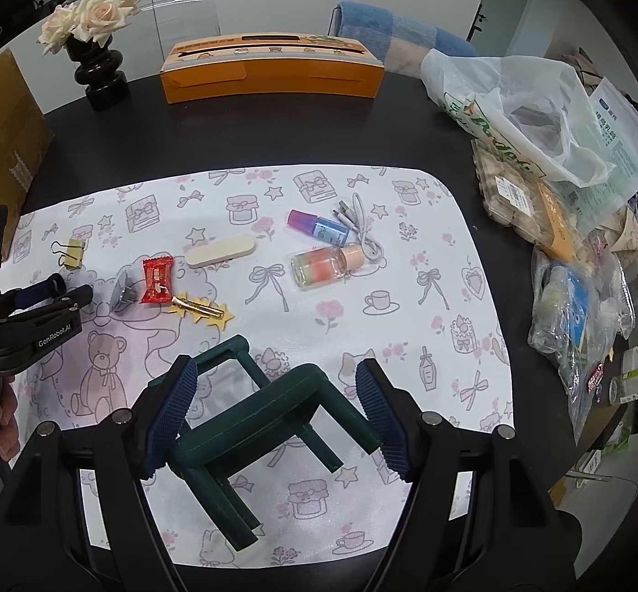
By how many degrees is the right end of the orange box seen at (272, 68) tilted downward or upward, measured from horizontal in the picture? 0 degrees
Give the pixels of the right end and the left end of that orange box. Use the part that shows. (383, 78) and (161, 80)
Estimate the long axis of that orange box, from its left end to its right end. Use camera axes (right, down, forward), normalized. [0.98, -0.06, 0.21]
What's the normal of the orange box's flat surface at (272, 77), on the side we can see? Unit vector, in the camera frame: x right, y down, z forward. [0.15, 0.94, -0.32]
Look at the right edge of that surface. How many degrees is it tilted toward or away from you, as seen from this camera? Away by 6 degrees
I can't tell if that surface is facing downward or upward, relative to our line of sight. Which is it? Down
